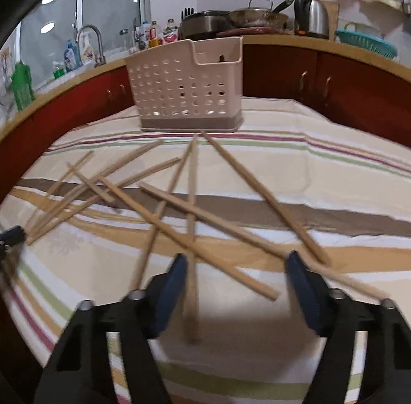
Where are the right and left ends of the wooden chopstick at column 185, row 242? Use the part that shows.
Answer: column 278, row 297 and column 100, row 177
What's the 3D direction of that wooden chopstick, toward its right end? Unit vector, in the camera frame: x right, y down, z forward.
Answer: [0.77, 0.39, -0.51]
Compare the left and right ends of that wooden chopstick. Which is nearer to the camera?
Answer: The right end.
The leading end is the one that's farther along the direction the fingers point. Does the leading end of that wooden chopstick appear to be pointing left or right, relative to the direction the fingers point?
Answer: Left.
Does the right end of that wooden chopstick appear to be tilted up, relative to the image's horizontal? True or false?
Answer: False.
